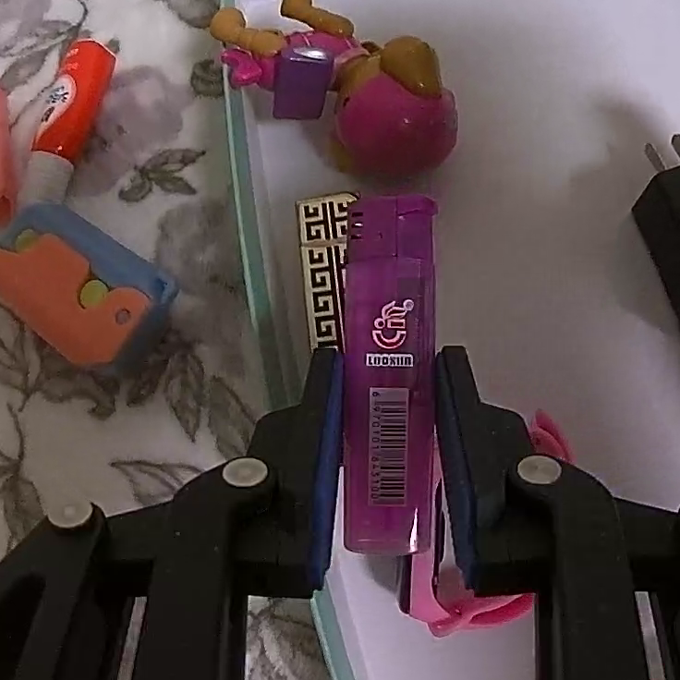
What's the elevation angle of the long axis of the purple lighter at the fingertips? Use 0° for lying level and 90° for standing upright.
8°
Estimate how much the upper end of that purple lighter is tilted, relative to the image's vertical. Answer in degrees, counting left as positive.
0
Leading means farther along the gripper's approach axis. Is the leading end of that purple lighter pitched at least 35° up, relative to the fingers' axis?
Yes
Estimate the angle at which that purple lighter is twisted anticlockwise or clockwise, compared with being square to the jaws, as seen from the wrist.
0°
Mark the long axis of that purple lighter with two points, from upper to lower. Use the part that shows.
[388, 195] and [390, 554]
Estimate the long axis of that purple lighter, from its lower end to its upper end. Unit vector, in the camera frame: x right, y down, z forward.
x=0.01, y=-1.00, z=0.05
